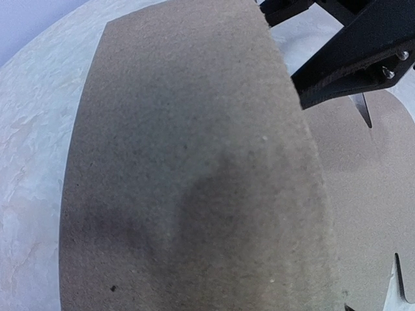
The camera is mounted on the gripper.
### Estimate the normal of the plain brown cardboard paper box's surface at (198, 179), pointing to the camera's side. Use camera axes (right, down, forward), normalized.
(-0.20, -0.37, -0.91)

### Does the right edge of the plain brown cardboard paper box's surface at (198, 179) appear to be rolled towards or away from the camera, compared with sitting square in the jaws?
towards the camera

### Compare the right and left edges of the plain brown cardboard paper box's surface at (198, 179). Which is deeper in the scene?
the left edge

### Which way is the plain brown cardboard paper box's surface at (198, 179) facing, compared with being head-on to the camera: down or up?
up

